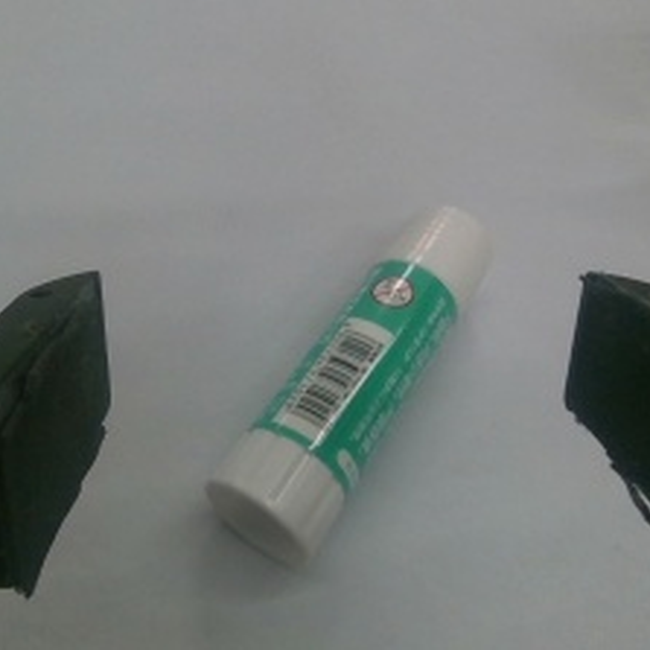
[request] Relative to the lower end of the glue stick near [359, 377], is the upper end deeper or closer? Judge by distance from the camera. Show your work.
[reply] Ends: upper [471, 216]; lower [245, 539]
Axis, lower to upper (right, down, forward): [0.52, -0.66, 0.55]
Result: Deeper
